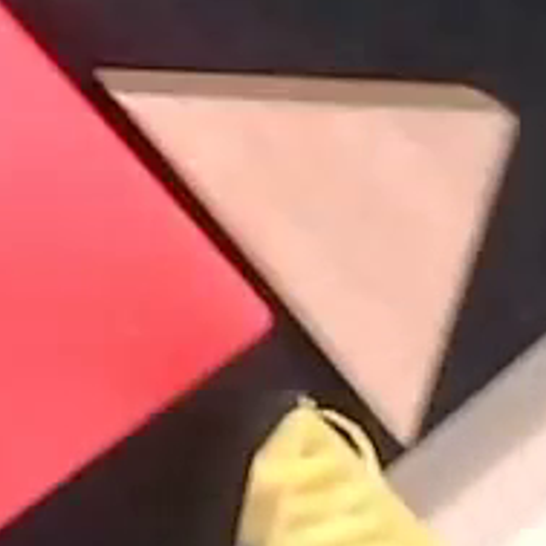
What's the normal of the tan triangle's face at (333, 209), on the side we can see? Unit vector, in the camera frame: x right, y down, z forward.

[0.32, 0.47, -0.83]

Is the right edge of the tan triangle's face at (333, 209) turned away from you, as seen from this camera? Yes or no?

Yes

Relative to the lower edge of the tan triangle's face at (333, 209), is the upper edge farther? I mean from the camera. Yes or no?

No

